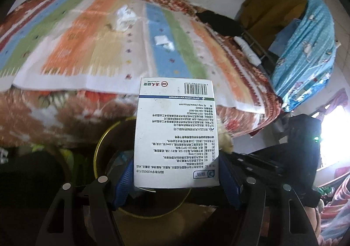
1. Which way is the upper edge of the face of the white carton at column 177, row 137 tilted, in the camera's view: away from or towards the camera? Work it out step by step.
Normal (right, down, forward): x=0.07, y=-0.29, z=-0.95
Result: Away from the camera.
